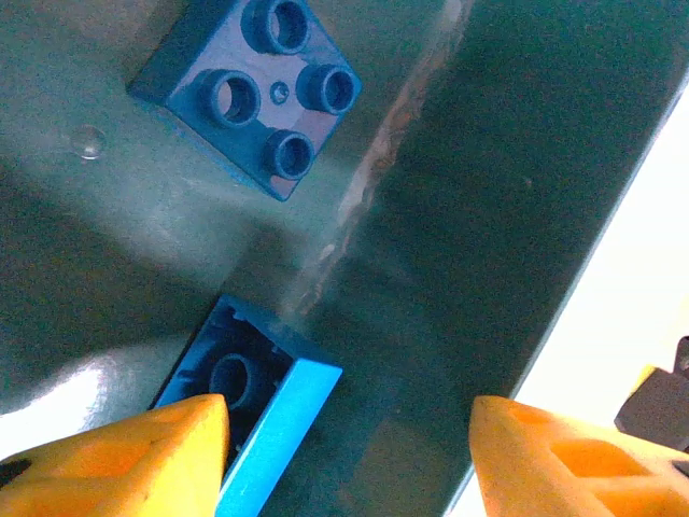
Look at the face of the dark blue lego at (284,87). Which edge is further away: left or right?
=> right
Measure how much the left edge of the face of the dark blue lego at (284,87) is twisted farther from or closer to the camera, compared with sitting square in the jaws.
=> 41° closer
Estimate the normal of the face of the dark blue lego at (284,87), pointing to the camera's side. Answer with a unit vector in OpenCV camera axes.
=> (0.65, 0.30, -0.69)
